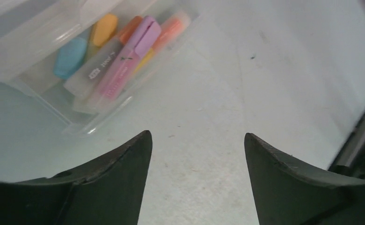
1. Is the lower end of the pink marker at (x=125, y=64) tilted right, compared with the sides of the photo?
Nope.
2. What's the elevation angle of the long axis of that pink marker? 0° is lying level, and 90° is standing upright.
11 degrees.
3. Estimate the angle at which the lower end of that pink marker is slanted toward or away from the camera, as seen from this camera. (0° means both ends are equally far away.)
6 degrees toward.
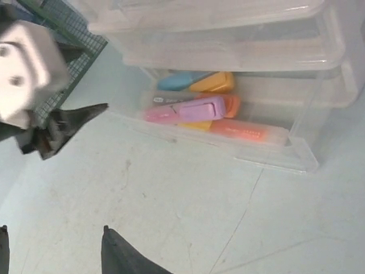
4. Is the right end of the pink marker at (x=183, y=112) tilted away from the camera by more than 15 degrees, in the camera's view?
Nope.
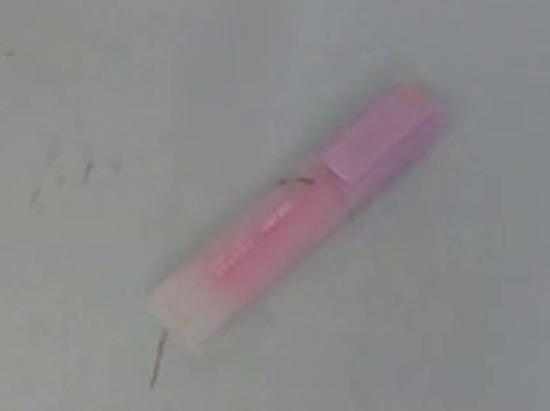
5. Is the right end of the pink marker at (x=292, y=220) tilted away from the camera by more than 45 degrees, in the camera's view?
Nope.
